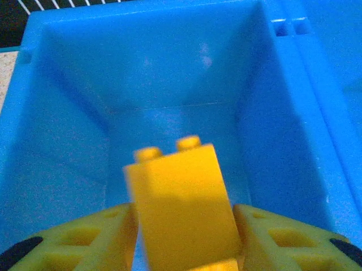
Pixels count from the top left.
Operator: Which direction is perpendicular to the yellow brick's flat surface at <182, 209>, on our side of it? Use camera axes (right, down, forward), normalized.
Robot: (-0.03, -0.19, -0.98)
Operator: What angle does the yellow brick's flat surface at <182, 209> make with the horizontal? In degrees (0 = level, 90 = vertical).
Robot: 12°
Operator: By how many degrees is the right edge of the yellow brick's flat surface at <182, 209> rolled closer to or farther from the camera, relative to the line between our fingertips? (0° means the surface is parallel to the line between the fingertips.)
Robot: 0°
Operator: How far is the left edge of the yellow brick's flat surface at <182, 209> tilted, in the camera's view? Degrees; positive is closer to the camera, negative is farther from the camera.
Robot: -1
